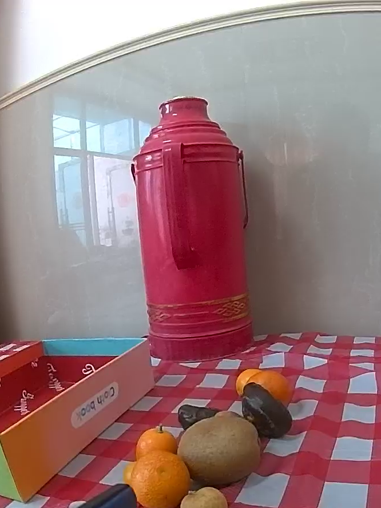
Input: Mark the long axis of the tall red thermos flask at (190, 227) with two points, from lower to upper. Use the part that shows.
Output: (205, 360) and (180, 96)
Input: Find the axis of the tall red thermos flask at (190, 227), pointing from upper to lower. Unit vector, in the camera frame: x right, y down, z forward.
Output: x=0.11, y=0.99, z=0.06
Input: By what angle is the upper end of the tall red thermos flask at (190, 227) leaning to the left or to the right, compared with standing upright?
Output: 1° left
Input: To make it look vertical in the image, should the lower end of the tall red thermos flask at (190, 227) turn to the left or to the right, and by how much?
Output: Turn it 5° left
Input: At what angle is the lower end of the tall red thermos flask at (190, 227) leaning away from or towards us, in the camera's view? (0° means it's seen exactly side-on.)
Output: 0°
